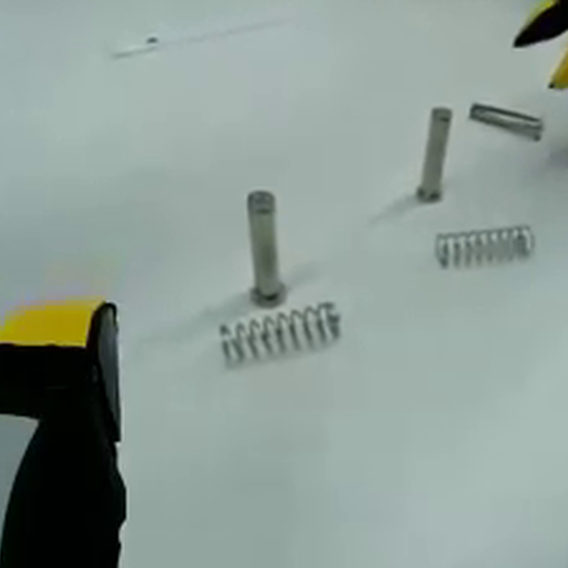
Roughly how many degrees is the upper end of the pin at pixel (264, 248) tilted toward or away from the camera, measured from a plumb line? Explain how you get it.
Ends: upper (260, 190); lower (269, 306)
Axis, lower to upper (right, down, forward): (-0.02, -0.68, -0.73)
Up: (-0.04, -0.69, -0.73)
Result: 0 degrees

